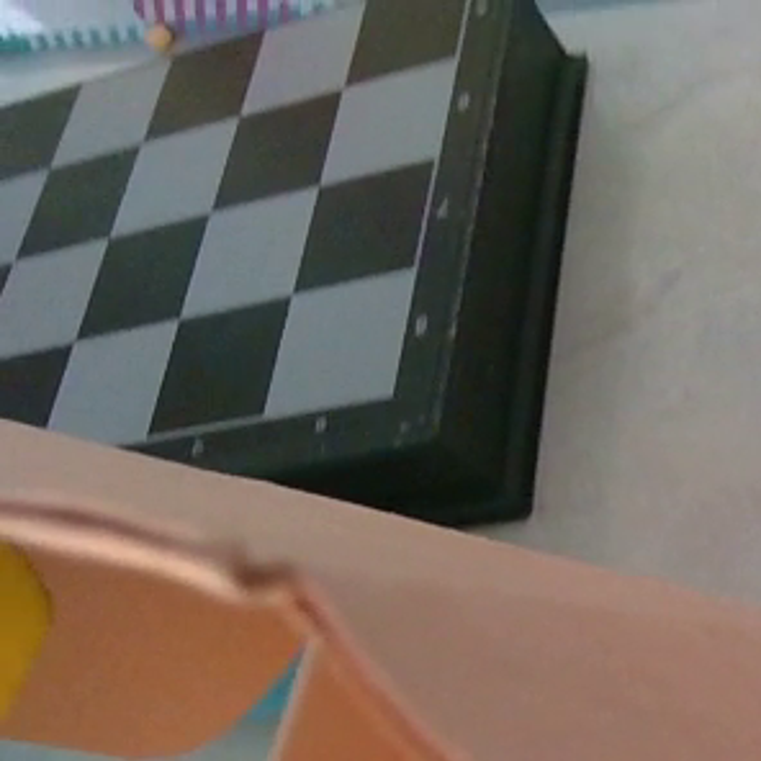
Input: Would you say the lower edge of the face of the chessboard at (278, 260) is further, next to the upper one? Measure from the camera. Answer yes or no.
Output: No.
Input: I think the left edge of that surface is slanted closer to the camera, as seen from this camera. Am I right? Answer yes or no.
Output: No.
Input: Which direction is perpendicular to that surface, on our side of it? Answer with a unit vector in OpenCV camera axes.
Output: x=-0.58, y=-0.53, z=-0.62
